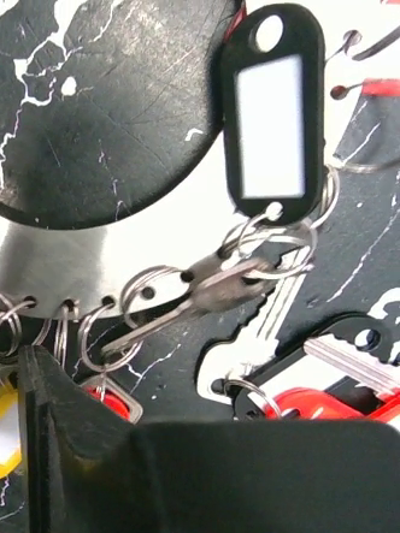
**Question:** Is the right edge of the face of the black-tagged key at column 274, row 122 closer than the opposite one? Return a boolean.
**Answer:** True

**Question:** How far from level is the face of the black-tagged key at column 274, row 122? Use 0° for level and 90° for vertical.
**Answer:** 33°.

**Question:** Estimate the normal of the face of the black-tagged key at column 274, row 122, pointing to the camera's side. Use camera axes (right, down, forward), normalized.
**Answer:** (-0.38, 0.29, -0.88)

